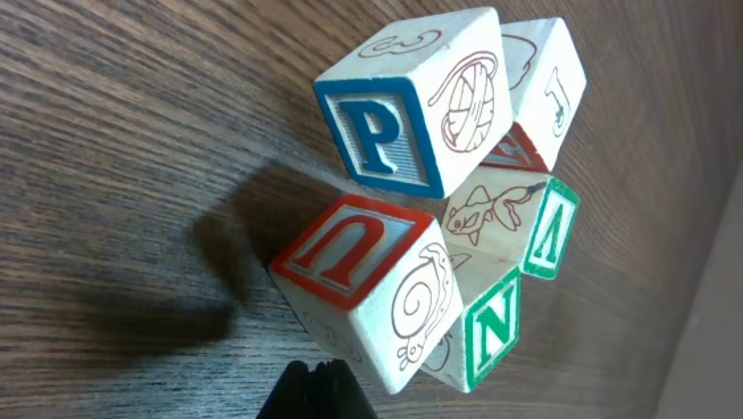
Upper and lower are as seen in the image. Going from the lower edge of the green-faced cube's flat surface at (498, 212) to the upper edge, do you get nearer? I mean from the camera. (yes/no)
no

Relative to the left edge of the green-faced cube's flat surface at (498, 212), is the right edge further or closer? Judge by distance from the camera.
closer

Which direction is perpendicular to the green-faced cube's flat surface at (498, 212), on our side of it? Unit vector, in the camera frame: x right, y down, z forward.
[-0.64, -0.22, -0.74]

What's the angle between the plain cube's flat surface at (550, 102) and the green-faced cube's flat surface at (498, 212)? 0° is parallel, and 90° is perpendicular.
90°

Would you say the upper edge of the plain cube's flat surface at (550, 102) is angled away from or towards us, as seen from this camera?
towards

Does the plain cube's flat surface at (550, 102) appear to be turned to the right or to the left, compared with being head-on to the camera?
right

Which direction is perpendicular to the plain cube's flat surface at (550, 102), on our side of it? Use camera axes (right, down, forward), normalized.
[0.71, 0.20, -0.68]

